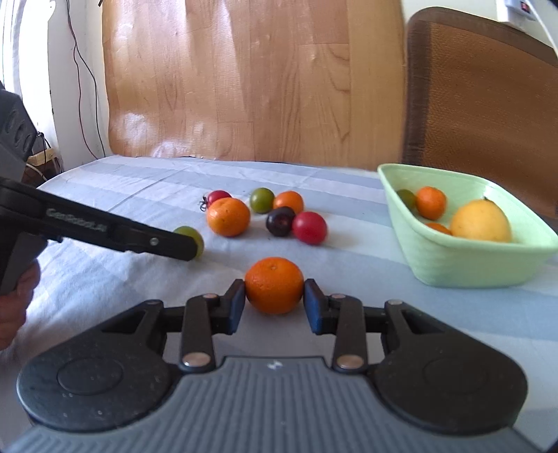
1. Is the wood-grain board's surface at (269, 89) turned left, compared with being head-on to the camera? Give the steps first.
Normal (right, down, forward): [-0.38, 0.48, -0.79]
Result: Yes
